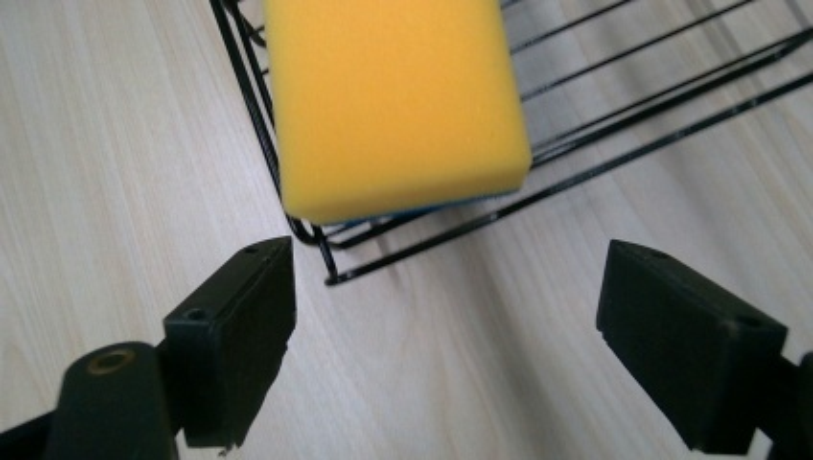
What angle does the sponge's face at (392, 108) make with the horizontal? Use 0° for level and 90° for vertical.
9 degrees
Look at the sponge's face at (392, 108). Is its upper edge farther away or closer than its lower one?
Farther away
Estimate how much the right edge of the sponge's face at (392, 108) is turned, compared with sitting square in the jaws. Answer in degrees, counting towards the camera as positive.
0
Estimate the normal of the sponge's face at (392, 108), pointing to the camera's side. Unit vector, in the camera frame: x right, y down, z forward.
(0.01, -0.10, -0.99)
